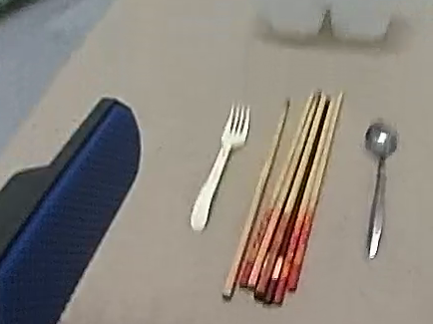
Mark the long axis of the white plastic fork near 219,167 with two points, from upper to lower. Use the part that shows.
247,105 and 191,229
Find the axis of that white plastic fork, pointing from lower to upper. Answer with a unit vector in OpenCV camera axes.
x=0.32, y=-0.69, z=0.65
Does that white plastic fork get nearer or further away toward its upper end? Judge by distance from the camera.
further away
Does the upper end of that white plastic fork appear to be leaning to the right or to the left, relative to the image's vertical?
to the right
